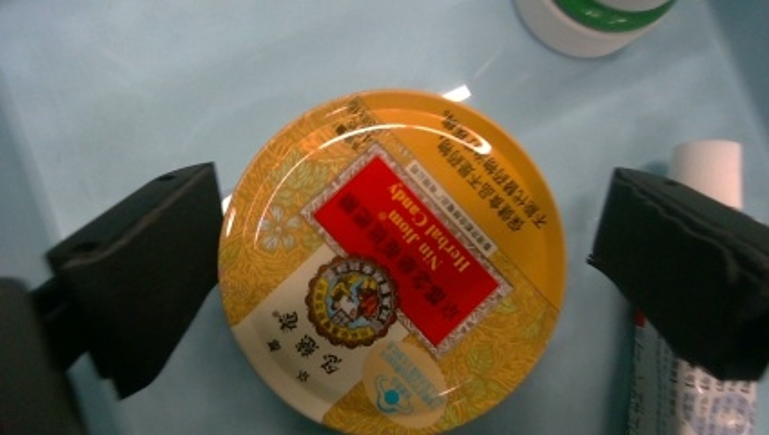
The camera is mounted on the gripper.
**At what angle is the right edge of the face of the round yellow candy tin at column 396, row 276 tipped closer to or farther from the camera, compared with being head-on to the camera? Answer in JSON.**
{"direction": "farther", "degrees": 5}

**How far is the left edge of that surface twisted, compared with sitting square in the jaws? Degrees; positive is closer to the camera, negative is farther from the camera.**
3

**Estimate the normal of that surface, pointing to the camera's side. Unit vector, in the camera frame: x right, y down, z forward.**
(0.06, -0.04, -1.00)

